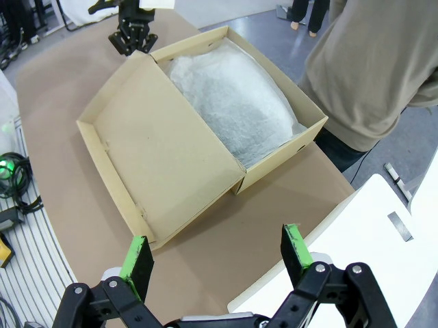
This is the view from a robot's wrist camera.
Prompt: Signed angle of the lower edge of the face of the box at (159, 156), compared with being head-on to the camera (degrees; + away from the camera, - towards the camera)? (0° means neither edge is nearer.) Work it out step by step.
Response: Normal (right, down, forward): (-0.41, -0.06, -0.91)
Result: -6

